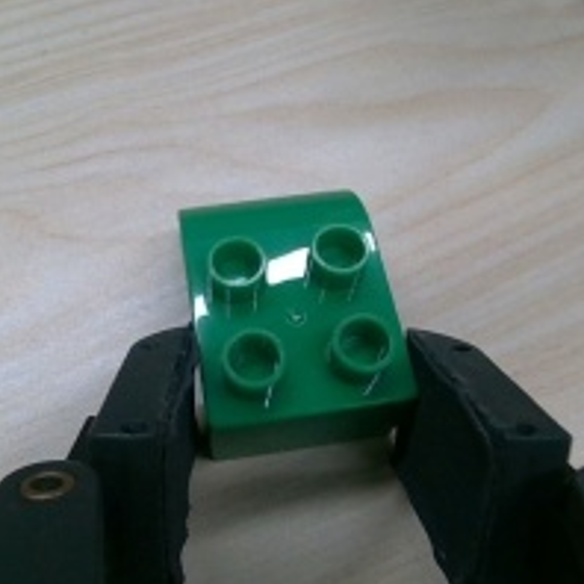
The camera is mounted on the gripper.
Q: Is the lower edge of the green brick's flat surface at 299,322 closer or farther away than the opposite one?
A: closer
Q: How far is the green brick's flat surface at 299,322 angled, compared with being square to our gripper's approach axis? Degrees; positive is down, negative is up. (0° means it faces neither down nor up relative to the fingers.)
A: -41
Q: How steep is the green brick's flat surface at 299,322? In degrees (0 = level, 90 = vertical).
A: 1 degree
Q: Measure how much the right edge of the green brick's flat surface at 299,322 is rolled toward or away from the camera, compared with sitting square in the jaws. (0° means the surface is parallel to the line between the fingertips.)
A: 0 degrees
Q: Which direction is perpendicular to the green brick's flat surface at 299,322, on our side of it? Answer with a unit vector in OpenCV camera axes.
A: x=0.06, y=-0.48, z=-0.88
